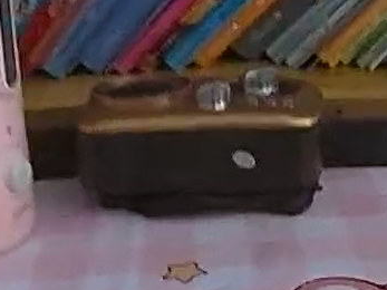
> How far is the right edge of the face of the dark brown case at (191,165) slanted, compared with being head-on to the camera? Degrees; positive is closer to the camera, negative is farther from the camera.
6
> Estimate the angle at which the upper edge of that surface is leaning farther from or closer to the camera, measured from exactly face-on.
closer to the camera by 15 deg
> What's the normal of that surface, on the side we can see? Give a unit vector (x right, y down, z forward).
(-0.09, 0.24, -0.97)
